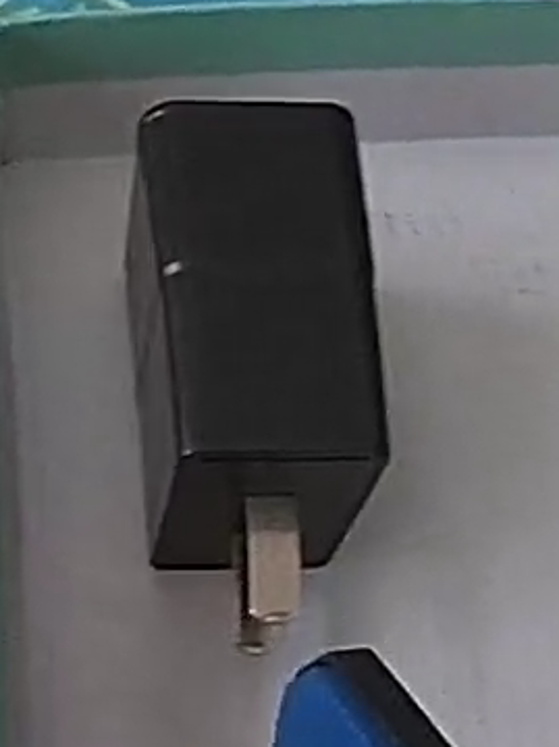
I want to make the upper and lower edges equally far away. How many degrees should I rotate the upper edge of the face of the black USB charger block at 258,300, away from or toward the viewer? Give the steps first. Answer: Normal (right, down, forward): [0.18, -0.44, -0.88]
Result: turn it 29° toward the viewer
